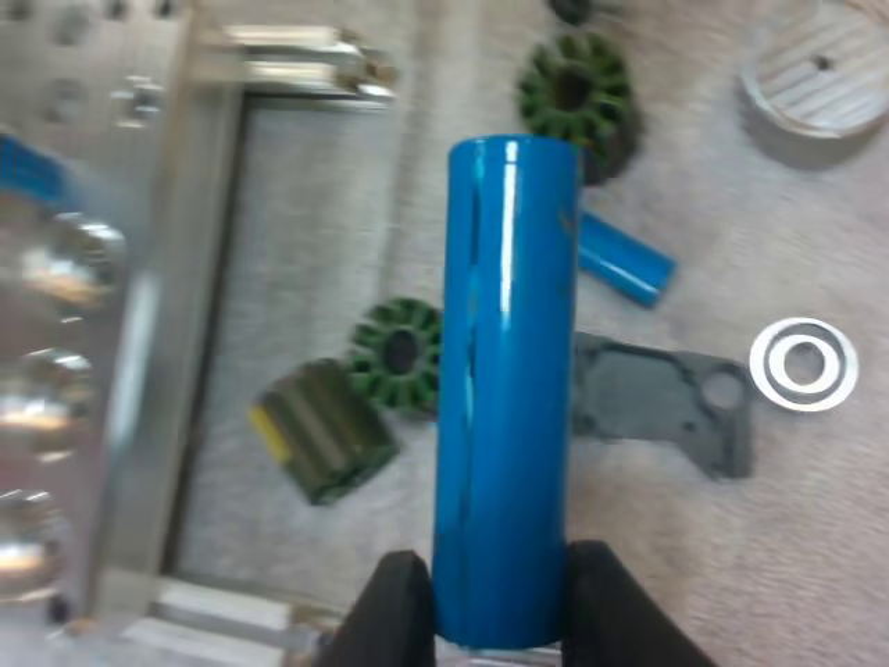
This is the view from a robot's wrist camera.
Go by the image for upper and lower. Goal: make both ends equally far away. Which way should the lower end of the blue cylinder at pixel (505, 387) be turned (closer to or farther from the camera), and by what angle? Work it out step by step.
Ends: lower (494, 648); upper (518, 135)
Axis, upper to lower (right, down, forward): x=-0.05, y=1.00, z=-0.07
Result: turn it farther from the camera by 1 degree
